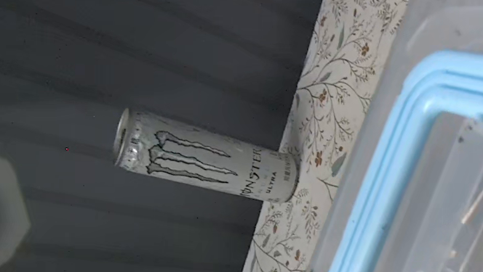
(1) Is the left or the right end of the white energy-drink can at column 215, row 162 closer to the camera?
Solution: left
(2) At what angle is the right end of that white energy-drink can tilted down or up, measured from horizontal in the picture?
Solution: down by 16°
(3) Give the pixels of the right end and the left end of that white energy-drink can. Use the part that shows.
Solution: column 295, row 185 and column 116, row 133
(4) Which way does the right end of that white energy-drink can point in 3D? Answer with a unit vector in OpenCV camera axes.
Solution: (0.93, 0.29, 0.24)
